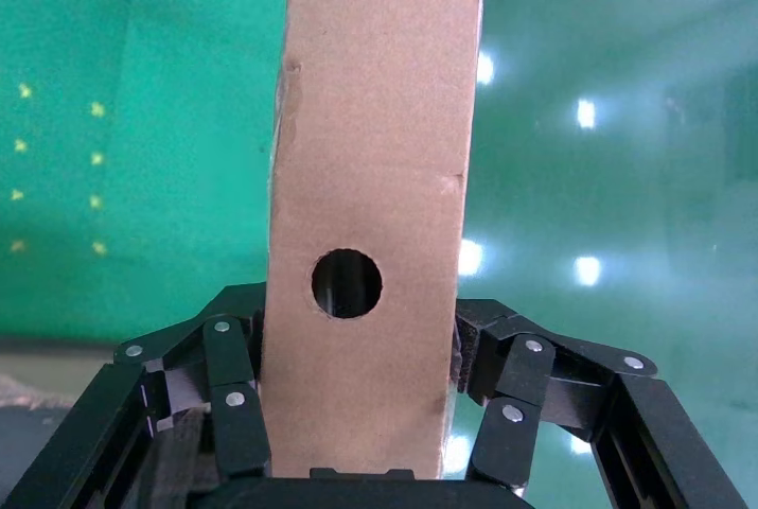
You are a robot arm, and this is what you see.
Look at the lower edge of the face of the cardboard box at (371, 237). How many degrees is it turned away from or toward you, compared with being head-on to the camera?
2° away
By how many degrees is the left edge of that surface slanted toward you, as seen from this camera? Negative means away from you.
5
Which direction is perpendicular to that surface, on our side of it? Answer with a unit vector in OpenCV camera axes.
[0.10, 0.08, -0.99]
